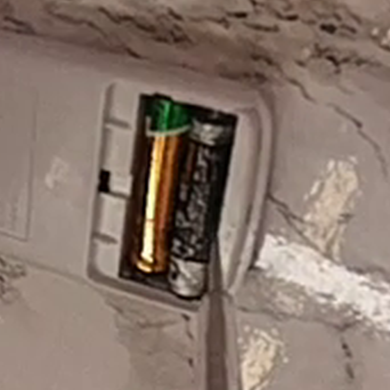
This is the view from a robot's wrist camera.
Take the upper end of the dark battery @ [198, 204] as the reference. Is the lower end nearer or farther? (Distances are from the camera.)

farther

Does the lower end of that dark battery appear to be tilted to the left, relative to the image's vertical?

yes

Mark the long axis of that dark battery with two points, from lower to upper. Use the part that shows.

[181, 297] and [216, 112]

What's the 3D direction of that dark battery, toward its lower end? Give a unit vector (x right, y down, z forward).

(-0.17, 0.91, 0.38)

